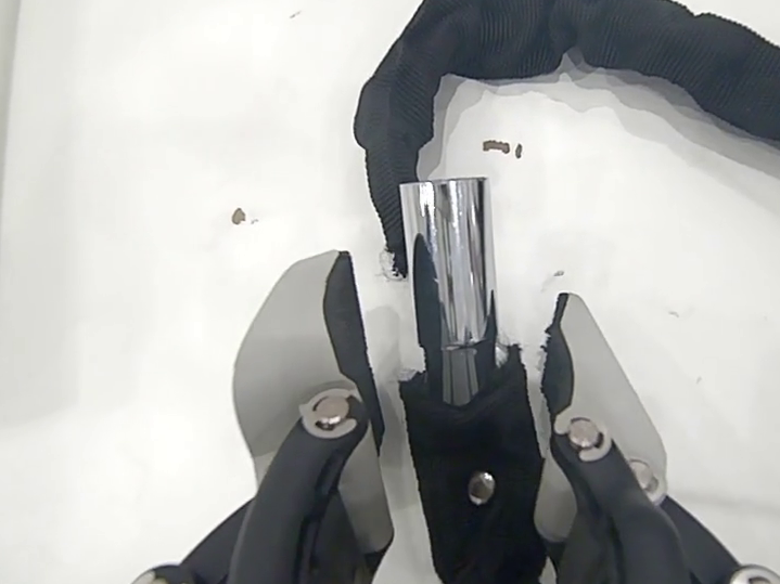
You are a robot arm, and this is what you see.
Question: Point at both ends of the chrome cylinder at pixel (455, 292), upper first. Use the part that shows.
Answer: (446, 179) and (463, 404)

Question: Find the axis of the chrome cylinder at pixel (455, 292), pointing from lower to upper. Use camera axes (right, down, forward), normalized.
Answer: [-0.08, -1.00, -0.02]

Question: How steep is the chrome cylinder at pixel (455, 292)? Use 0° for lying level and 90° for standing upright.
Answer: 19 degrees

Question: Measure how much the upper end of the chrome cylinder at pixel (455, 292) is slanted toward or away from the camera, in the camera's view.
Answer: toward the camera by 2 degrees

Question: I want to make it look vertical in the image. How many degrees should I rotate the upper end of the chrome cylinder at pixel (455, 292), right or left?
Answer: turn it right by 4 degrees

